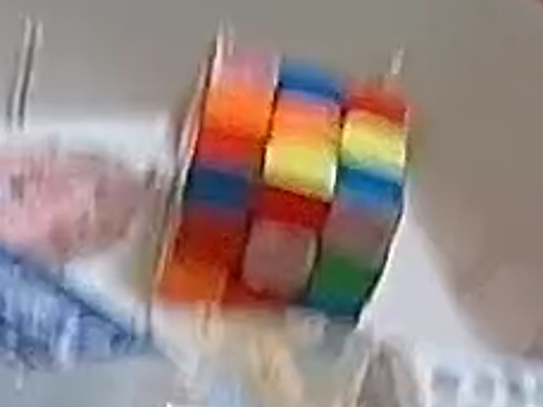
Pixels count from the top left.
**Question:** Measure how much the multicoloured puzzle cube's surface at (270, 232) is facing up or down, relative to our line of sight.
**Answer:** 37 deg down.

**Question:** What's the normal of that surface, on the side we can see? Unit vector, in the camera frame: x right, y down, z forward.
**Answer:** (-0.06, 0.58, -0.81)

